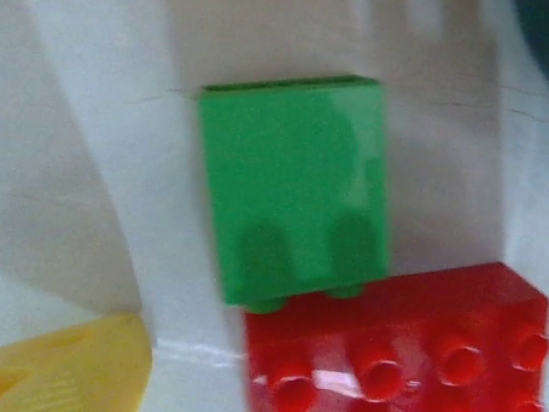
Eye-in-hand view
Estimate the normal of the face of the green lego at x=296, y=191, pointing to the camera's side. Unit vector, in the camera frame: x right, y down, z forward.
(0.08, 0.31, -0.95)
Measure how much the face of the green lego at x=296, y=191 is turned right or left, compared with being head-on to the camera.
Right by 8 degrees
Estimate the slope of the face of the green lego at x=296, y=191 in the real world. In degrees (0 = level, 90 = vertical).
1 degree
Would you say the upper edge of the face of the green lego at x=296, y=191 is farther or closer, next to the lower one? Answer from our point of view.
Closer
